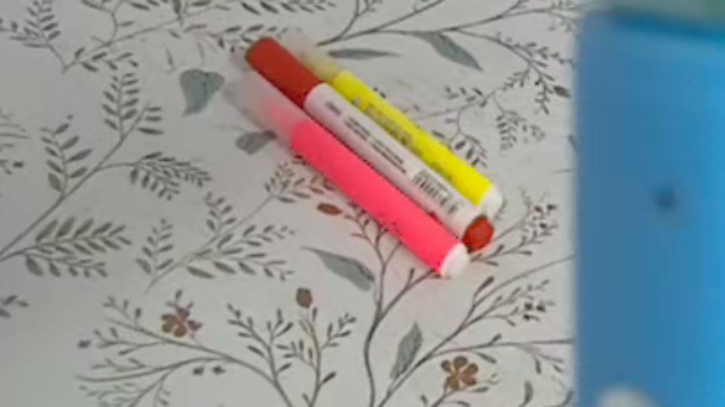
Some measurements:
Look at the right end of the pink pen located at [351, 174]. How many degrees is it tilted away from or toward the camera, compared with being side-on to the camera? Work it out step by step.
Ends: right [460, 267]; left [235, 77]
Axis, left to right (right, down, forward): [0.67, 0.56, -0.49]
Result: 31° toward the camera.

